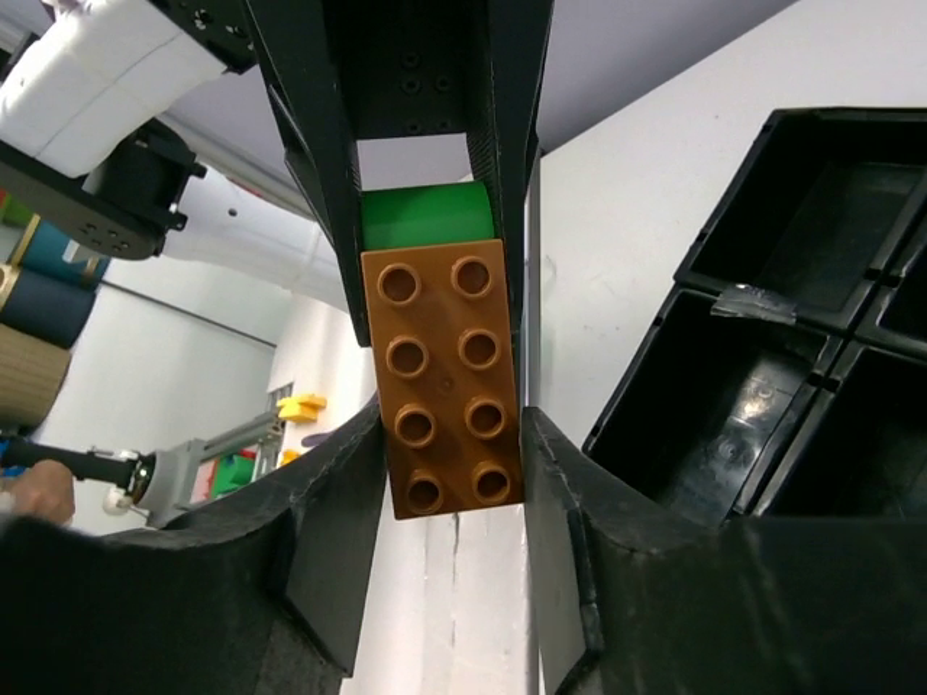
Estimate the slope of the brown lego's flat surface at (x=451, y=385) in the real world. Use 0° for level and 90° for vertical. 59°
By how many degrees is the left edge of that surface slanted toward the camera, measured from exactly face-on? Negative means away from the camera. 2
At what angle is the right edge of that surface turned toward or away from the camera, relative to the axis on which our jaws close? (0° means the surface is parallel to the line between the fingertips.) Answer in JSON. {"direction": "away", "degrees": 5}
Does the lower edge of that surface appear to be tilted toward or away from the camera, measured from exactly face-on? away
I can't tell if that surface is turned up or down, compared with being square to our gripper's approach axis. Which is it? up
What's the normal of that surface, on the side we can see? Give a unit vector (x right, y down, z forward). (0.06, 0.12, -0.99)
